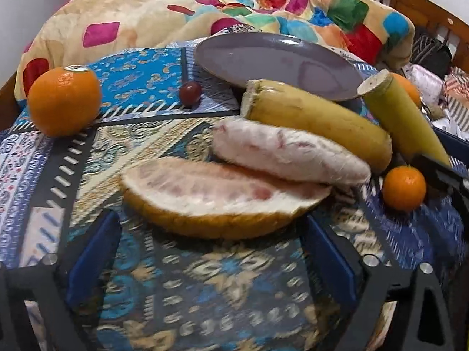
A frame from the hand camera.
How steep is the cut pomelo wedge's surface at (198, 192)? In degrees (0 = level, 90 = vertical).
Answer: 3 deg
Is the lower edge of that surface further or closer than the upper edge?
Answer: closer
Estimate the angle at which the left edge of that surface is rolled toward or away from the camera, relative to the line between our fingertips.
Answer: 0 deg
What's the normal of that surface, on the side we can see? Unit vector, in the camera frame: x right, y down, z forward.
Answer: x=0.09, y=-0.67, z=-0.73
